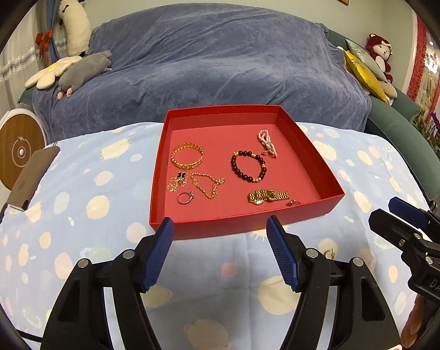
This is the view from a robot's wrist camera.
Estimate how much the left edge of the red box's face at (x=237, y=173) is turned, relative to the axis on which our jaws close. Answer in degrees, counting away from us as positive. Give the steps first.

Normal (right, down, forward): [0.01, -0.66, -0.75]
Line between the fingertips: [1.00, 0.01, 0.01]
Result: 0

